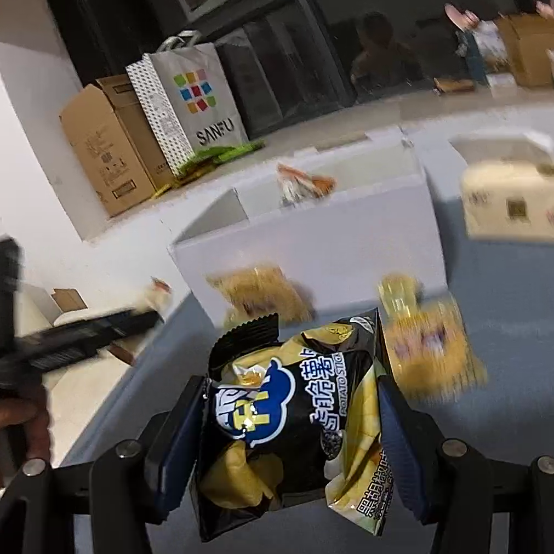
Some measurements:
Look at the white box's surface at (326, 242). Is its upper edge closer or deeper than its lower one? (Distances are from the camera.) closer
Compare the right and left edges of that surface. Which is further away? the left edge
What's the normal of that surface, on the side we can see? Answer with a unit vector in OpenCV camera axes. x=-0.26, y=0.57, z=-0.78
